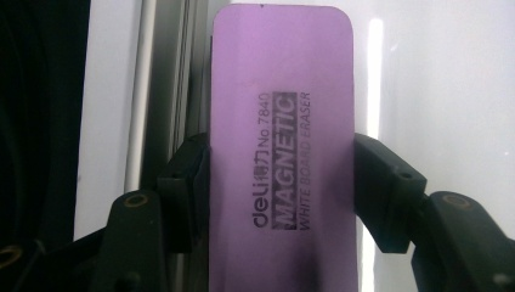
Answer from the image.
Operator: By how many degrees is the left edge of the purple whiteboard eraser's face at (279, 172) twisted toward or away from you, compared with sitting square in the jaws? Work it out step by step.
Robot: Normal (right, down, forward): (0.00, -0.06, -1.00)
Line between the fingertips: (1.00, 0.01, 0.01)
Result: 1 deg away from me
